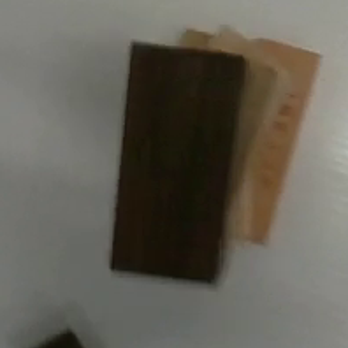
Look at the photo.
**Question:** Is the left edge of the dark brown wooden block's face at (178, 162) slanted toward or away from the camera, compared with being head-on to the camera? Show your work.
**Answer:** Normal (right, down, forward): x=-0.17, y=0.02, z=-0.99
Result: away

